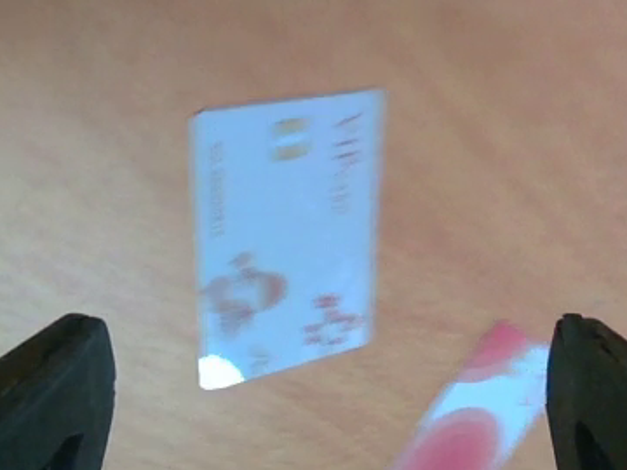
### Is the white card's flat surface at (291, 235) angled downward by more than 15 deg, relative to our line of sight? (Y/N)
Y

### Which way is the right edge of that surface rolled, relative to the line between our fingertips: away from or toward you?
away from me

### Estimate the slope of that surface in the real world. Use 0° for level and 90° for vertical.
0 deg

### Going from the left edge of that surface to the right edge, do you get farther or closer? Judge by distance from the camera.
farther

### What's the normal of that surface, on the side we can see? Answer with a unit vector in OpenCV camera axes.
[0.43, 0.44, -0.79]

